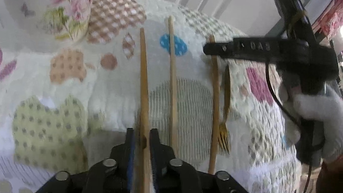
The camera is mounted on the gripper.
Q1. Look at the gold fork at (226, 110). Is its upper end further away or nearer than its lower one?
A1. Further away.

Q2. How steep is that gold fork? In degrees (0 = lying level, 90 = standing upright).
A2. 0°.

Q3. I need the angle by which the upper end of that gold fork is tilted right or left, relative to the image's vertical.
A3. Right by 5°.

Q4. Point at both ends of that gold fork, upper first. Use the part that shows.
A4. (227, 64) and (219, 155)

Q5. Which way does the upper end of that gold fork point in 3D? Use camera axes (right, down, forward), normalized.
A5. (0.25, -0.81, 0.54)

